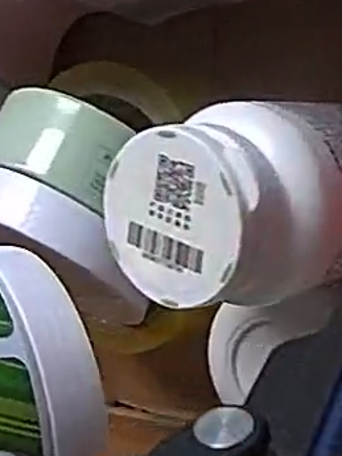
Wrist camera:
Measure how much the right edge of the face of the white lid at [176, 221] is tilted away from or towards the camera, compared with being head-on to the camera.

towards by 39°

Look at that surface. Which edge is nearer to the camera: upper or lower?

upper

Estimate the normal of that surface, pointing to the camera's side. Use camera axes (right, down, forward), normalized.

(-0.63, 0.15, -0.76)

